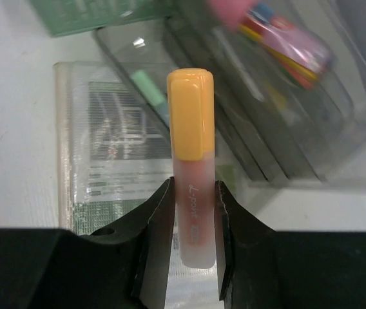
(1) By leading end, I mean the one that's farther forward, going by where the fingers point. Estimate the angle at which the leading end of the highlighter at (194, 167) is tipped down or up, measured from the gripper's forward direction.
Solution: Up by 64°
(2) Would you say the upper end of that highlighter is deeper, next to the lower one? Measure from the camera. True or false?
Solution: False
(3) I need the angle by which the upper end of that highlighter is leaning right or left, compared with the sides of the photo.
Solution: Left by 3°
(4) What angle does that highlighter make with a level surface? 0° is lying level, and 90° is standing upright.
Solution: 30°
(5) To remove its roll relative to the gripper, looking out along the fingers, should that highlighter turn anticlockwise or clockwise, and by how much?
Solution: Turn it clockwise by 2°
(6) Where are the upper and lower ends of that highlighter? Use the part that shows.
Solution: (188, 68) and (200, 268)
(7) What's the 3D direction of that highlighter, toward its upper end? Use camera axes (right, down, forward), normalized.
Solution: [-0.07, -0.91, -0.40]
